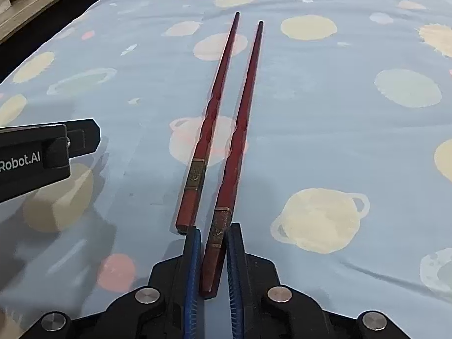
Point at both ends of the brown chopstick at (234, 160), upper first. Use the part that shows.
(261, 21) and (204, 298)
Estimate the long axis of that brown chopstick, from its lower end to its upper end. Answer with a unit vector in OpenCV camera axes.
(0.17, -0.77, 0.62)
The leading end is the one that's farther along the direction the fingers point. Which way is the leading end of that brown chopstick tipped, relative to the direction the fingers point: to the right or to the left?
to the right
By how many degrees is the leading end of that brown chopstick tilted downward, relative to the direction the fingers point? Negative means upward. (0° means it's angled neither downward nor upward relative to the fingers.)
-35
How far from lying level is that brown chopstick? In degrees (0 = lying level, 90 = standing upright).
0 deg
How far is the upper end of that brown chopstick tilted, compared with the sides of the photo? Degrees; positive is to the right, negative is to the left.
11
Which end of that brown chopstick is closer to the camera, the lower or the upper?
the lower end
